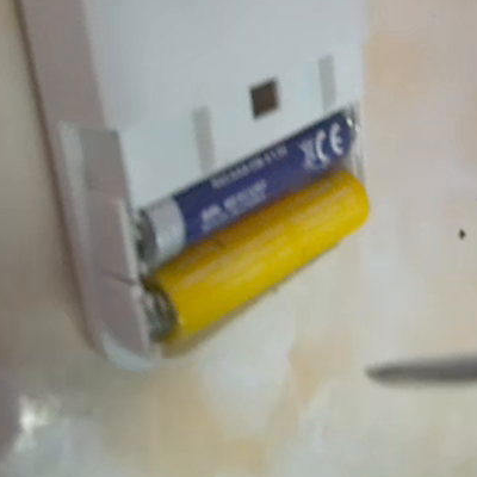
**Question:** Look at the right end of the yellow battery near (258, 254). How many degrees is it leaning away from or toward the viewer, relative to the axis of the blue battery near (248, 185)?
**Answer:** 1 deg toward the viewer.

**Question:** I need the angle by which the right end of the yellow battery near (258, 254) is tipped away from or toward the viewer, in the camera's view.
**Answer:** 34 deg away from the viewer.

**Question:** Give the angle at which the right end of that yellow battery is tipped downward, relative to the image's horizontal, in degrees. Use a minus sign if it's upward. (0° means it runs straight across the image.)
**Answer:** -32

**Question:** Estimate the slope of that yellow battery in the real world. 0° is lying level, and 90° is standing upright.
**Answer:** 5 deg.

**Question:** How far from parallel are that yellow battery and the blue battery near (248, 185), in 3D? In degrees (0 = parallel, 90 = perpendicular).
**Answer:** 1 deg.

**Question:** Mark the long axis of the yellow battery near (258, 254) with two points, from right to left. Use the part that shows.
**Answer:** (364, 188) and (149, 321)

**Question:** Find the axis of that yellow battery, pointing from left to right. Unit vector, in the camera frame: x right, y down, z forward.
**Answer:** [0.74, -0.40, 0.54]

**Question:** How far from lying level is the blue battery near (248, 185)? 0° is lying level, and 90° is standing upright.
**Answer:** 4 deg.

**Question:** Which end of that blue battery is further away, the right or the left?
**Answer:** The right end.

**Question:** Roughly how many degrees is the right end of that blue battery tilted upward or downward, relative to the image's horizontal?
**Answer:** 27 deg upward.

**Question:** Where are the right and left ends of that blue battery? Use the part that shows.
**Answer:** (359, 127) and (134, 244)

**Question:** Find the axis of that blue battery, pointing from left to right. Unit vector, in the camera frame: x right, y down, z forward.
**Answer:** [0.73, -0.39, 0.56]

